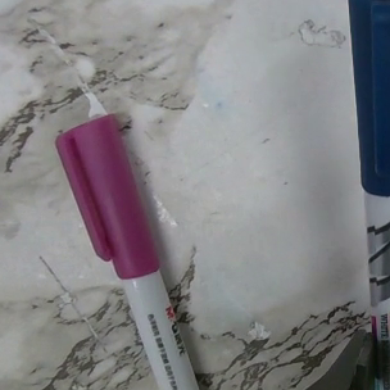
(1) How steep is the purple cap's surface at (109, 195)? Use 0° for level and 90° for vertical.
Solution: 18°
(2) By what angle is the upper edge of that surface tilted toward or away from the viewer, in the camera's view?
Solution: toward by 4°
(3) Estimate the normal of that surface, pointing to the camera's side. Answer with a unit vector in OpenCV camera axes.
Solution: x=0.09, y=0.06, z=-0.99
